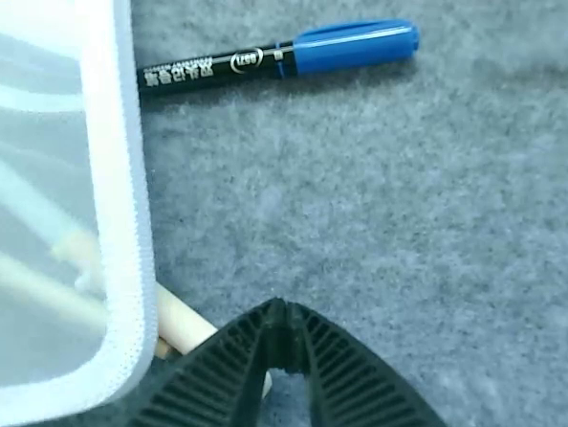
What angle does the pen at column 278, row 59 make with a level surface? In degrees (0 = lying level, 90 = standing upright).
0°
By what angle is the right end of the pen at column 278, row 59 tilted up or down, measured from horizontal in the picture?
Up by 10°
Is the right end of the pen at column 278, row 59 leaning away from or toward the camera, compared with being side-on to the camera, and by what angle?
Toward by 6°
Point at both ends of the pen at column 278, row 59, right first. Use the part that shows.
column 418, row 34 and column 138, row 84
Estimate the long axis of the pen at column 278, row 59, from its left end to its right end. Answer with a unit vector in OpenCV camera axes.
[0.98, -0.15, -0.14]
